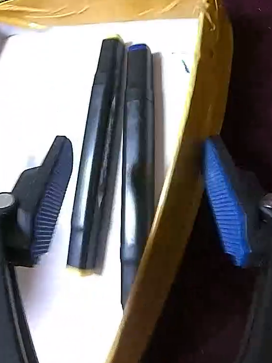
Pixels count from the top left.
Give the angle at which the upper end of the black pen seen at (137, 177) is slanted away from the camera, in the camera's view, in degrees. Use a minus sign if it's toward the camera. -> 7
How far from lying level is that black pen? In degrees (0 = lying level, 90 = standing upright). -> 1 degree
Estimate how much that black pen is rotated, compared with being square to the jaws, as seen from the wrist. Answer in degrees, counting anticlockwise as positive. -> -4
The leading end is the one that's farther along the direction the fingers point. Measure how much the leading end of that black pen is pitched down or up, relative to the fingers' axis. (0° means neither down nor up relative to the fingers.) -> Up by 48 degrees
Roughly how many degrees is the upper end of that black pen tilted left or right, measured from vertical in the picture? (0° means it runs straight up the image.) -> Right by 3 degrees
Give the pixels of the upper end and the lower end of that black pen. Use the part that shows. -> (142, 44) and (130, 307)
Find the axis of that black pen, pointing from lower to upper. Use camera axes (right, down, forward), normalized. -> (0.05, -0.99, 0.09)
